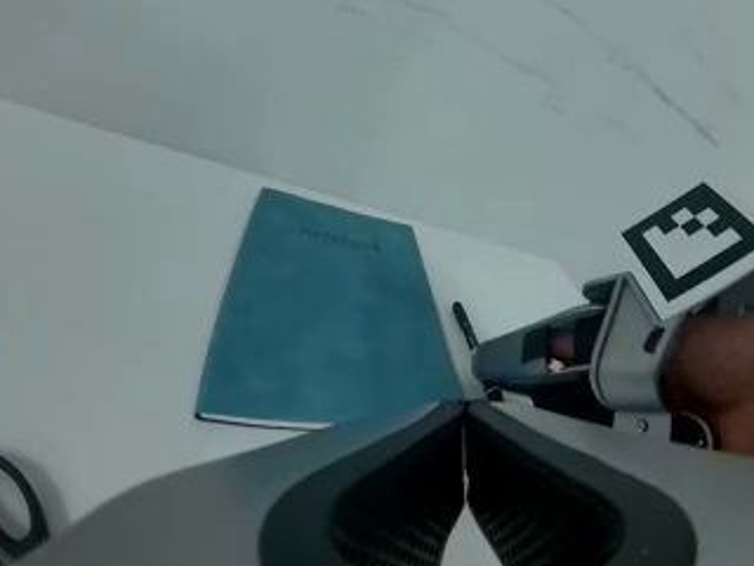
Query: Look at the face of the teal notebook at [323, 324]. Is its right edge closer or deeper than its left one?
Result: deeper
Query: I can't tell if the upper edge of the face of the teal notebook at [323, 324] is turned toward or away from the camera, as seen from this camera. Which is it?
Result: away
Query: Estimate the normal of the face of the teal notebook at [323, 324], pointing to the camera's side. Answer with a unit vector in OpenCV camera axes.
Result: x=0.32, y=-0.70, z=-0.64
